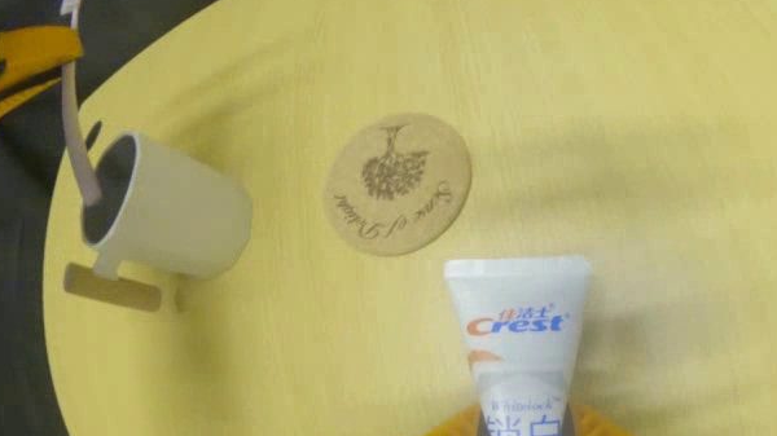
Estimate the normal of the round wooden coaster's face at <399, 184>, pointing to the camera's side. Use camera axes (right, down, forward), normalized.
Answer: x=-0.43, y=-0.31, z=-0.85
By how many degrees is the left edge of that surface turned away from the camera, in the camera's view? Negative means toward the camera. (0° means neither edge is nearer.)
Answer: 26
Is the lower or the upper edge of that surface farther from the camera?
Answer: upper
